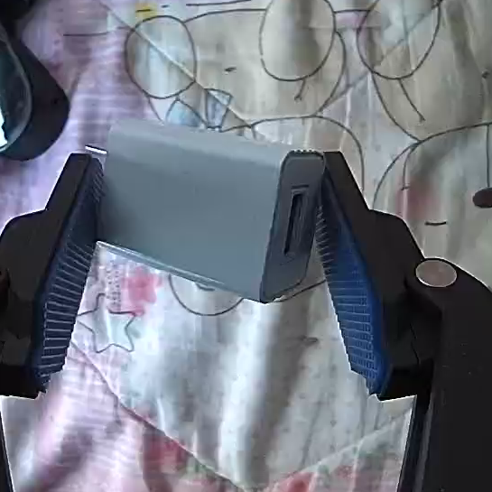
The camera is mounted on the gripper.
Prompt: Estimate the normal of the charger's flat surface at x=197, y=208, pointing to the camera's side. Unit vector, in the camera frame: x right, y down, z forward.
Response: [-0.45, 0.17, -0.88]

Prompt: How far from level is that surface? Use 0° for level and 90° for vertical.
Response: 16 degrees

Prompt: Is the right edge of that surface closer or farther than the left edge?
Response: Closer

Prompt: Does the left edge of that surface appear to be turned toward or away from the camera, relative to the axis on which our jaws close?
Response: Away

